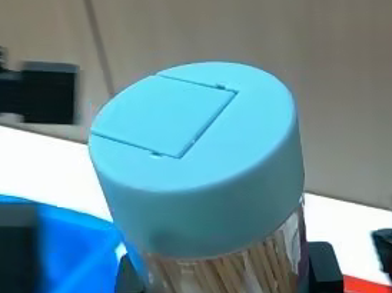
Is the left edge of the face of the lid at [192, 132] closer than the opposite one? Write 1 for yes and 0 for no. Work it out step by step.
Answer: Normal (right, down, forward): [-0.17, -0.77, -0.61]
Result: 0
